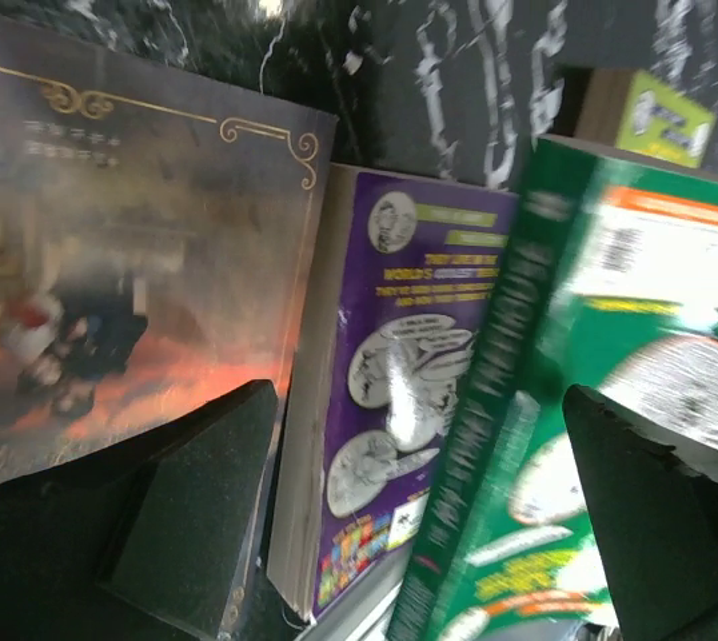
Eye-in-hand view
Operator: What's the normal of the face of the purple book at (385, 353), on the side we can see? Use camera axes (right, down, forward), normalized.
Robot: [0.61, 0.35, -0.72]
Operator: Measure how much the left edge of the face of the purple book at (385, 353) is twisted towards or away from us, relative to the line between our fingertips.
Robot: 44 deg towards
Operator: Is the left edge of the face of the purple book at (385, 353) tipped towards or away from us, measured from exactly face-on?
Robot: towards
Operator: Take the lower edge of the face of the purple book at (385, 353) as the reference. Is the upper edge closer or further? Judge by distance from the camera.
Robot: closer
